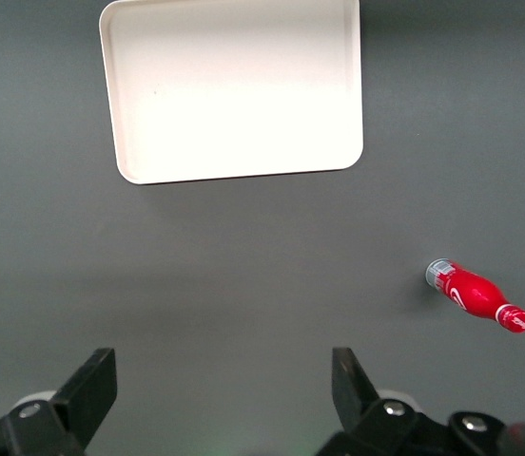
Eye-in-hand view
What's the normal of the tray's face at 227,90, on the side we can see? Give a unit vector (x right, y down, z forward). (0.03, 0.18, -0.98)
